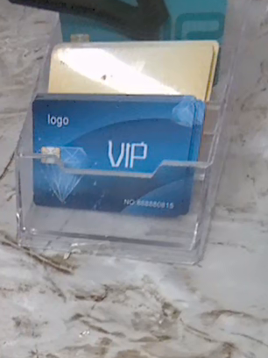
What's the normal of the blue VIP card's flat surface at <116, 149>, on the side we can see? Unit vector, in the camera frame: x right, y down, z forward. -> x=-0.18, y=0.33, z=-0.93
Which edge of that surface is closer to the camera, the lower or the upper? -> the upper edge
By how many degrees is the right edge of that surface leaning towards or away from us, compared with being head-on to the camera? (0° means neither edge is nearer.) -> 12 degrees towards us
